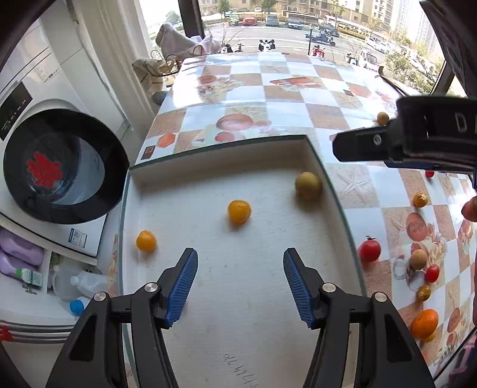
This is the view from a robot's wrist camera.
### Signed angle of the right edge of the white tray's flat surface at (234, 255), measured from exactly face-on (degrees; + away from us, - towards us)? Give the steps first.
Normal (right, down, forward): [-0.07, -0.48, -0.88]
Result: -5

